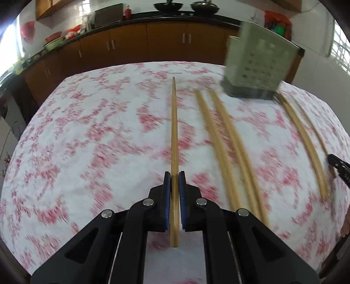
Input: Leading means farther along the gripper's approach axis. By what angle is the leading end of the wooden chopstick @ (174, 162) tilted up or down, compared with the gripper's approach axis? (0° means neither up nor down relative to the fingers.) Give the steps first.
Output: Ends: upper (173, 77); lower (175, 247)
Axis, lower to upper (right, down, forward): (-0.01, -0.79, 0.61)
Fingers: (-0.01, -0.27, 0.96)
Result: 37° up
